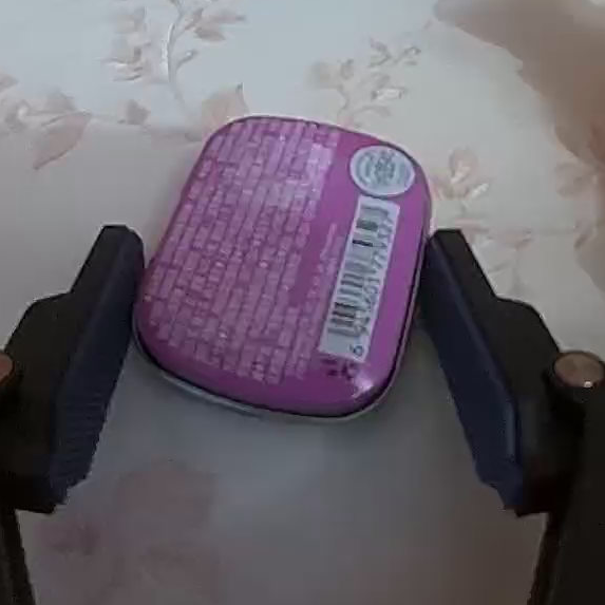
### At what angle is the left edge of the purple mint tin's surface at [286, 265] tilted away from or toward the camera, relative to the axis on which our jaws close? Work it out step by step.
Normal (right, down, forward): [0.01, -0.40, -0.92]
Line between the fingertips: [1.00, -0.01, 0.05]
Result: 2 degrees away

